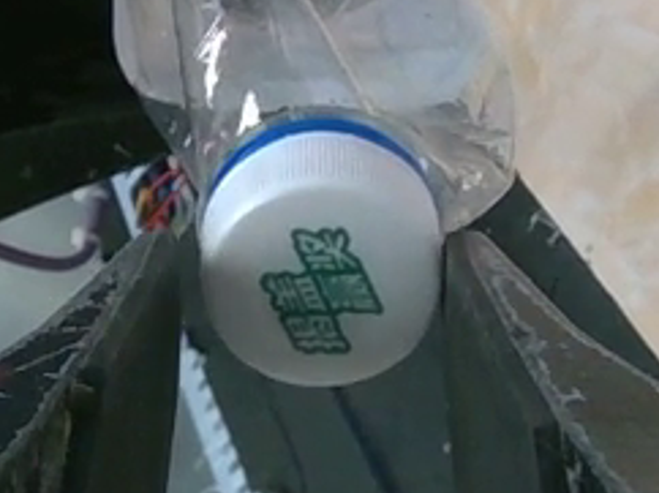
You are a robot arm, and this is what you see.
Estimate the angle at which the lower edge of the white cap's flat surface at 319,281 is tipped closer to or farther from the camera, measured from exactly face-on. Farther by 29°
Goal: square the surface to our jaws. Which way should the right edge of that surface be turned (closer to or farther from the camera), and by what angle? Turn it closer to the camera by 4°
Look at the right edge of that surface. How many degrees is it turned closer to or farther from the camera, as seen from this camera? Farther by 4°
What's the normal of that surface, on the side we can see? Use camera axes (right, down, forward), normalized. [0.06, 0.45, -0.89]
